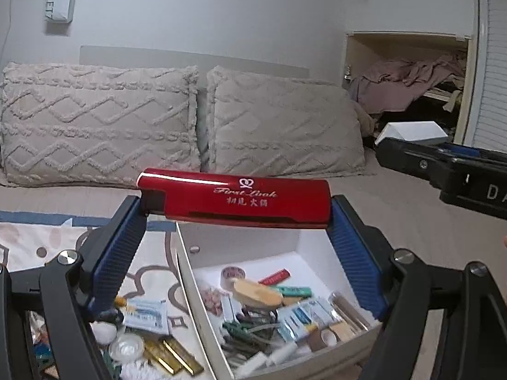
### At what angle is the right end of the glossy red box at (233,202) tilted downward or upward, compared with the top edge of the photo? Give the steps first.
Ends: right (332,210); left (136,187)
Result: 7° down

